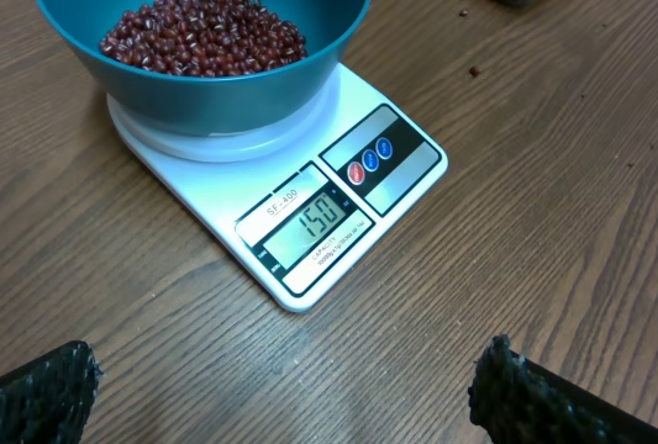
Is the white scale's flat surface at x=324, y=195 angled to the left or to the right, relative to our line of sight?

right

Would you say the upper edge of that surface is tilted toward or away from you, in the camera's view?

away

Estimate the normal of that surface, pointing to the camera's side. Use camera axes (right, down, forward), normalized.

(0.23, -0.37, -0.90)

